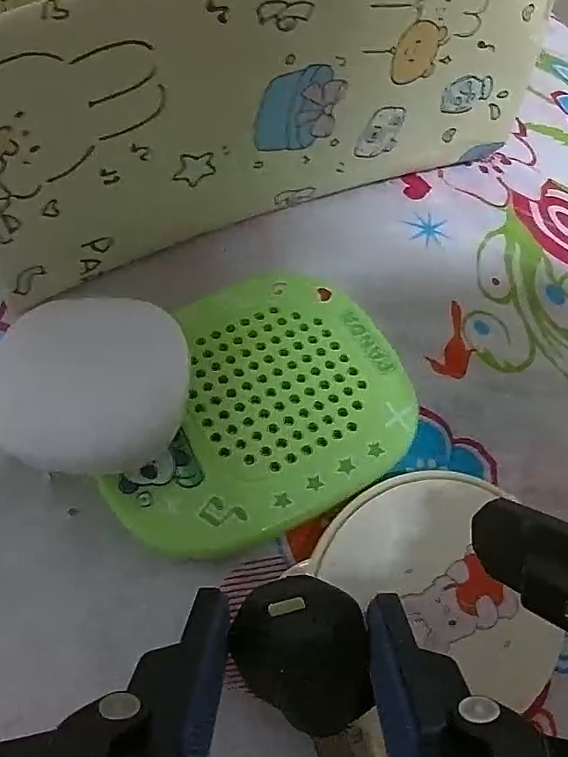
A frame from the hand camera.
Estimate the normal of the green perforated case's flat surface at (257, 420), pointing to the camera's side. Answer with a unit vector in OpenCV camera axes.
x=0.07, y=-0.48, z=-0.87
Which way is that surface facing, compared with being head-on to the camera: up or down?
up
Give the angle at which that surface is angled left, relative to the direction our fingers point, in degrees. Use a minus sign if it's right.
-5
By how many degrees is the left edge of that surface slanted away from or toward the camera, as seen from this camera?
2 degrees toward the camera
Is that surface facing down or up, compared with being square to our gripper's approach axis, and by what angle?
35 degrees up
